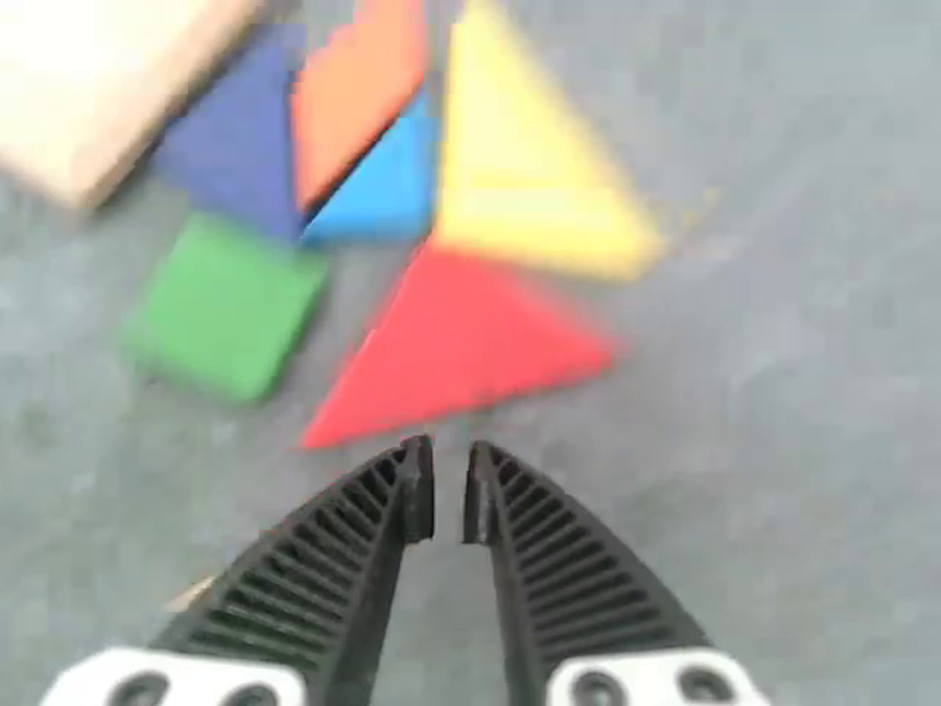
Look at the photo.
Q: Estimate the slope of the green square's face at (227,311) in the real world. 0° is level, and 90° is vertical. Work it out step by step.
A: Normal (right, down, forward): (0.18, -0.22, -0.96)
Up: (0.28, -0.17, -0.94)
Result: 6 degrees.
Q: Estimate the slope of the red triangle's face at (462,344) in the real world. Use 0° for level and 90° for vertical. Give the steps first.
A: Normal (right, down, forward): (0.27, -0.23, -0.94)
Up: (0.28, -0.17, -0.94)
Result: 3 degrees.
